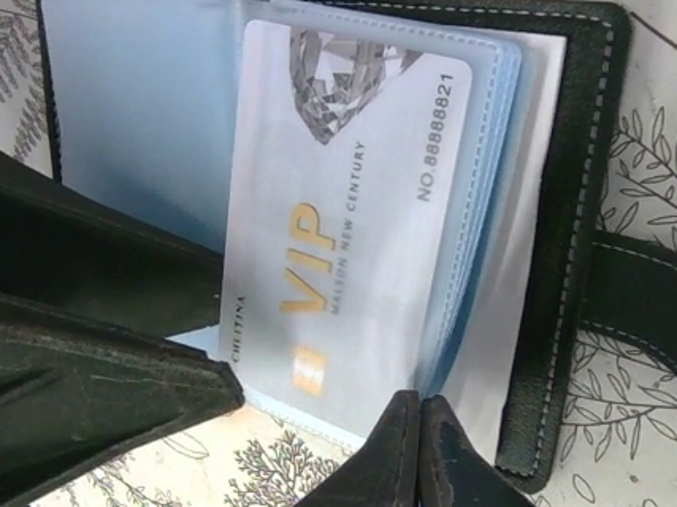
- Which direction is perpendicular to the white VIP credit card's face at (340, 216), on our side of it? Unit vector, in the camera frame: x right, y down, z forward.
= (-0.56, 0.19, -0.81)
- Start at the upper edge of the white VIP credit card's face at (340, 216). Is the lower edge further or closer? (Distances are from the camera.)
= Further
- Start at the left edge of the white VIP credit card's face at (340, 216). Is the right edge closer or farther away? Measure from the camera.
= Closer
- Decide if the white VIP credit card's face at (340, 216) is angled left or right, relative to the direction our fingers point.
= Left
